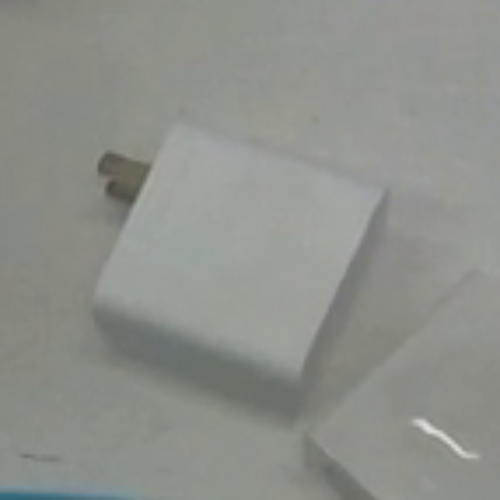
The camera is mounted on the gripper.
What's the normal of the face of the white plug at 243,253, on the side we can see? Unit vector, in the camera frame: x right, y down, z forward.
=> (-0.08, -0.39, -0.92)
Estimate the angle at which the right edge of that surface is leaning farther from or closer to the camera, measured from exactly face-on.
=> 5 degrees closer to the camera
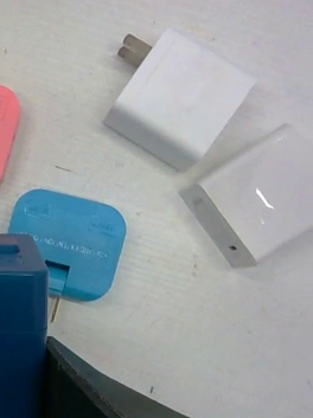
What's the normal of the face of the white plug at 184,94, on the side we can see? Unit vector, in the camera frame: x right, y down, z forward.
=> (0.27, -0.17, -0.95)
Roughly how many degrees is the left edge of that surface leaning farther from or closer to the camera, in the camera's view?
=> 18 degrees closer to the camera
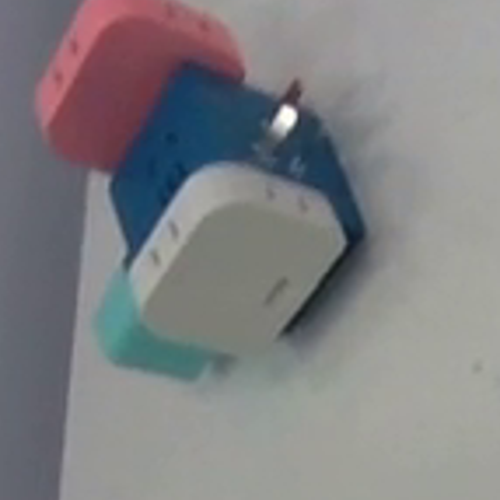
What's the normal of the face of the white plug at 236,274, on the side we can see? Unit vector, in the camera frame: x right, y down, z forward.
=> (0.25, 0.70, -0.67)
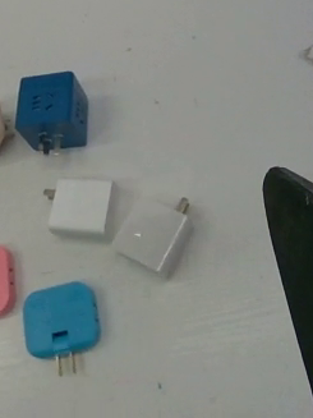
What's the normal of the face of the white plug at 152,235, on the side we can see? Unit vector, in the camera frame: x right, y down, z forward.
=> (-0.15, -0.32, -0.94)
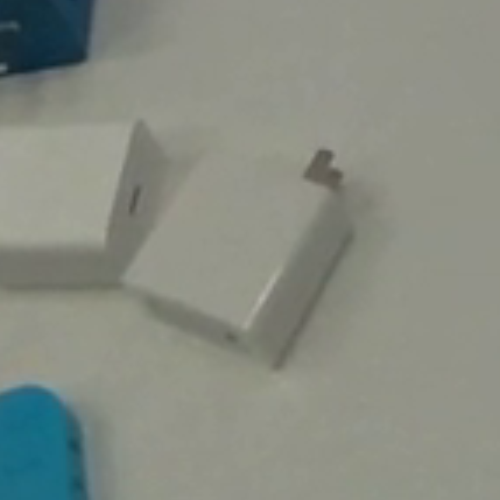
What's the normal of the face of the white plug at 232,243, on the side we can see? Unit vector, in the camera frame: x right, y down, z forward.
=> (-0.28, -0.47, -0.84)
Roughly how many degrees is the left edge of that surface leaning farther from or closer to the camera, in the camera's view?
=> 19 degrees farther from the camera
